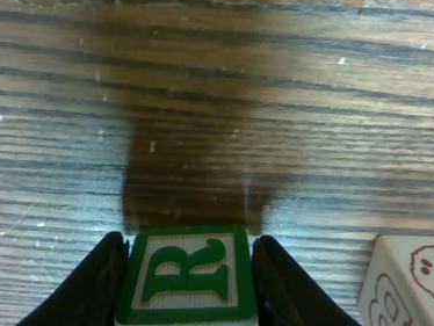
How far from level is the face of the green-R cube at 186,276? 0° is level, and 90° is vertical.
89°.
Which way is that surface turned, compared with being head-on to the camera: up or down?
Up.
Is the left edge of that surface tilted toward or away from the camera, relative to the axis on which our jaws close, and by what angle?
4° away from the camera.
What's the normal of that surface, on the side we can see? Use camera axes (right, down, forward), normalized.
(-0.05, -0.88, -0.48)
